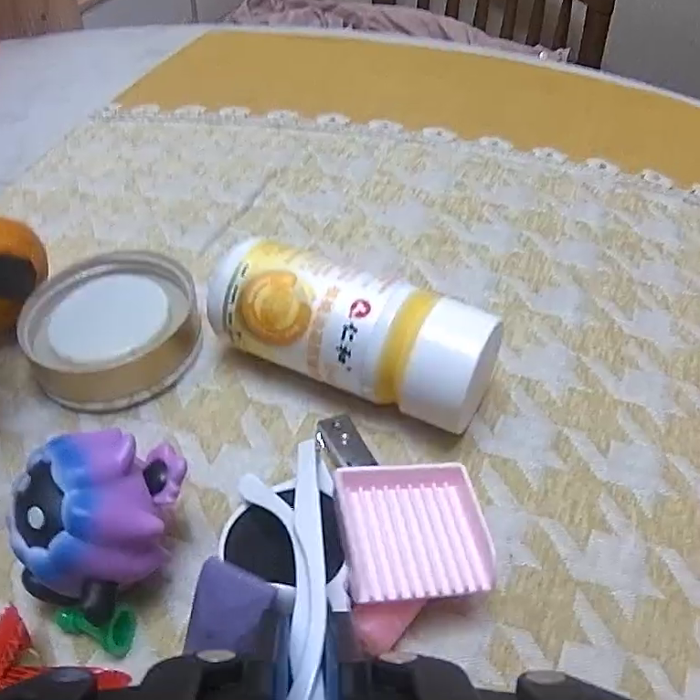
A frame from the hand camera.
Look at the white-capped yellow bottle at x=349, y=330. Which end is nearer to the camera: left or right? Right
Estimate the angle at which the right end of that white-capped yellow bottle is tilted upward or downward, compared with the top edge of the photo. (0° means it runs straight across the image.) 21° down
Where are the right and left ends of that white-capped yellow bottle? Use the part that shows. x=487, y=384 and x=209, y=279
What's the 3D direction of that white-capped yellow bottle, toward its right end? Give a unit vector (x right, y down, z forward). (0.88, 0.34, -0.32)
